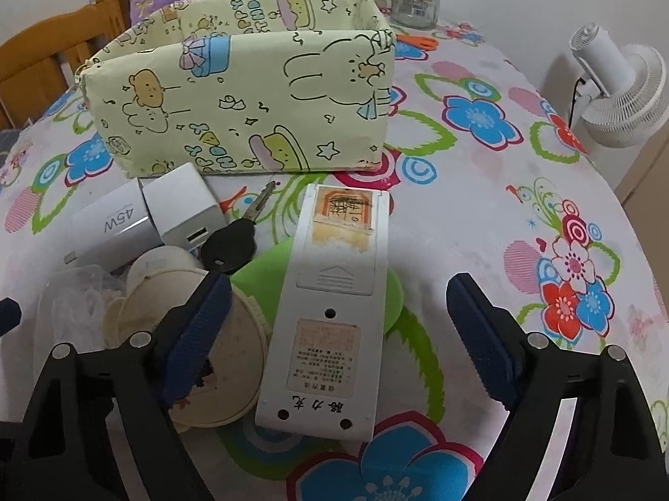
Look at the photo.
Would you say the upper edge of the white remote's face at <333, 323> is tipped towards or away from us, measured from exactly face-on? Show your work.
Normal (right, down, forward): (-0.01, -0.50, -0.87)
Result: away
